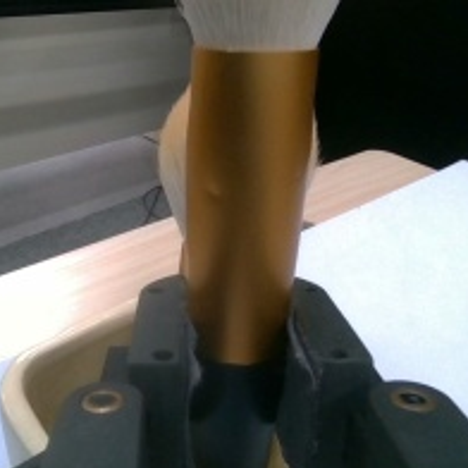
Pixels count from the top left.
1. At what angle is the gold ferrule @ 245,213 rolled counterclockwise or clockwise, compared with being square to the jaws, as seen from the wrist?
Clockwise by 2 degrees.
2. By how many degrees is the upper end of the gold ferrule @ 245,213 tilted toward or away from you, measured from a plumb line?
Away from me by 13 degrees.
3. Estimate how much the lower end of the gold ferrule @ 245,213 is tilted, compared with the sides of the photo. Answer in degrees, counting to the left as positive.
5
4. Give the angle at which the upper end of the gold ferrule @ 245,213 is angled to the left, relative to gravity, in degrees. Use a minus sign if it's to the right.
0
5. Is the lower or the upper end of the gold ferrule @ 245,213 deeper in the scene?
The lower end.
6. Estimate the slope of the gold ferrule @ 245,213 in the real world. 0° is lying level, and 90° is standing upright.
77 degrees.
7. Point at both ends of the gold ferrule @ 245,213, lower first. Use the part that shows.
231,363 and 259,50
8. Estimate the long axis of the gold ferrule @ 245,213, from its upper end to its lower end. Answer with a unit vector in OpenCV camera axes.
(-0.07, 0.96, 0.26)
